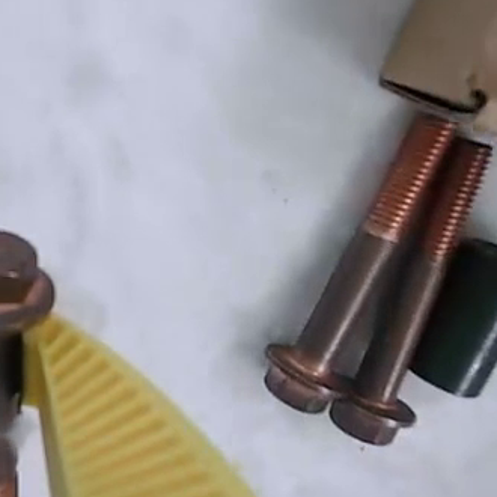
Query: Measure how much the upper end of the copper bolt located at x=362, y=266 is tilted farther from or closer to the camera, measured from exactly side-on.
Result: Closer to the camera by 3°
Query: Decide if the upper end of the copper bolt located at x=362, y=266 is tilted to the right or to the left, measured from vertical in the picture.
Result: To the right
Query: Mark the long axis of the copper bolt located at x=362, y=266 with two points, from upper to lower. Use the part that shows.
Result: x=441, y=120 and x=287, y=404
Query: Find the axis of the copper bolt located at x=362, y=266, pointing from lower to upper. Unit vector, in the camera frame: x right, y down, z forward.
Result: x=0.44, y=-0.89, z=-0.09
